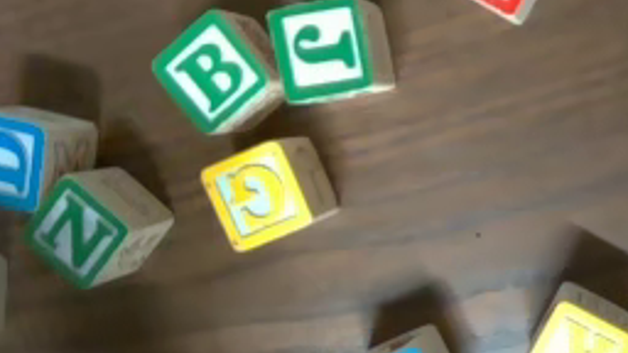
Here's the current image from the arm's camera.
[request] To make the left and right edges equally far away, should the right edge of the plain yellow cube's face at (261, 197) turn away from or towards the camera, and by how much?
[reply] turn it away from the camera by 24°
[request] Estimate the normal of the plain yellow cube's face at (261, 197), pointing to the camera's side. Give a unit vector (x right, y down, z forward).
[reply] [-0.34, 0.11, -0.93]
